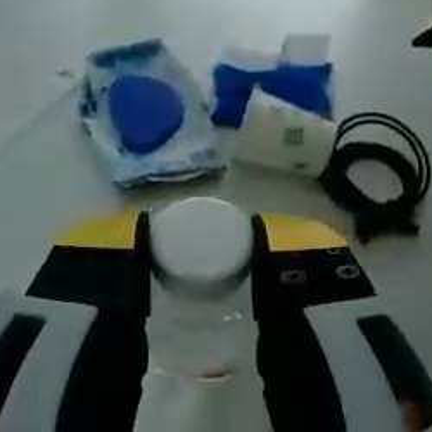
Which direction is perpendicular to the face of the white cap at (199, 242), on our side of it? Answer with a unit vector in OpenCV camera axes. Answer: (-0.01, -0.55, -0.83)
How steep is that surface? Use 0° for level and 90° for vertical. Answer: 4 degrees
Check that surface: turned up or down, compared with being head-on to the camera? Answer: Up
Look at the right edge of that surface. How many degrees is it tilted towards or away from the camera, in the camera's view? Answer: 3 degrees towards
